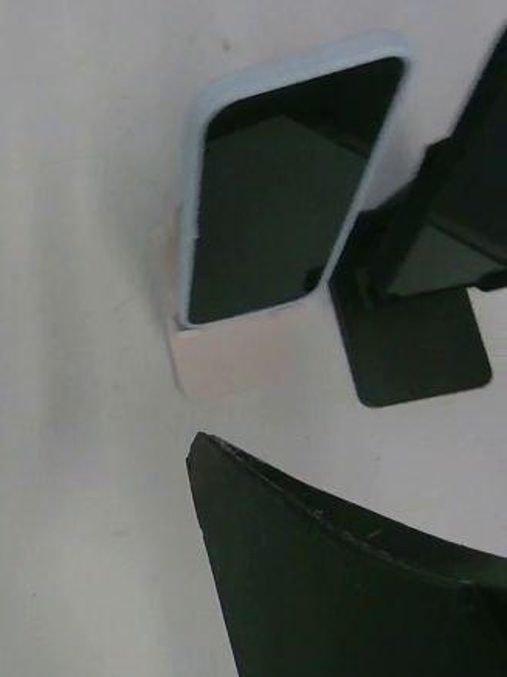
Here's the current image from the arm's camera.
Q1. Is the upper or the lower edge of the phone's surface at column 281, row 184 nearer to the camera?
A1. The upper edge

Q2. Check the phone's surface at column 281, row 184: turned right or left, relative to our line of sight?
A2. Right

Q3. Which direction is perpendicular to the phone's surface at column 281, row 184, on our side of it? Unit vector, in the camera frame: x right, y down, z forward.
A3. x=0.33, y=0.84, z=-0.42

